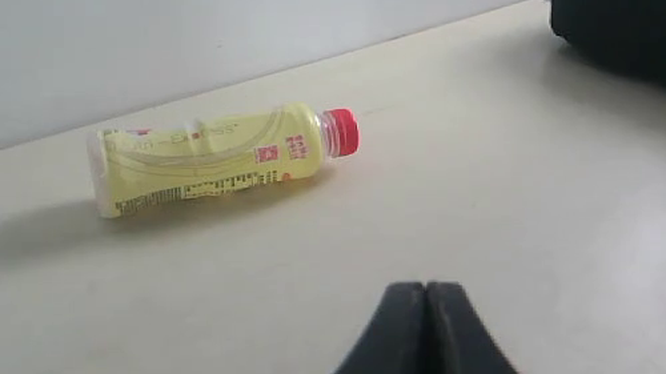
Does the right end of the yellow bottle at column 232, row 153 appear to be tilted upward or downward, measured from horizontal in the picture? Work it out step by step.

Ends: right column 357, row 127; left column 92, row 183
Result: up

